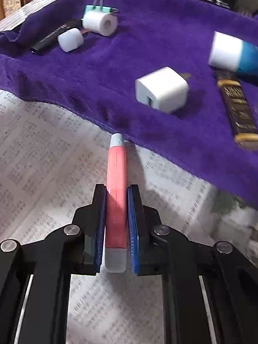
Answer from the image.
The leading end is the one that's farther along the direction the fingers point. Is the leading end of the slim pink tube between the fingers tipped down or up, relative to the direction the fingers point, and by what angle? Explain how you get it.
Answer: Ends: upper <116, 133>; lower <116, 272>
Axis, lower to upper (right, down, forward): [-0.03, -0.88, 0.47]
Fingers: [-0.06, -0.41, 0.91]
Result: 38 deg up
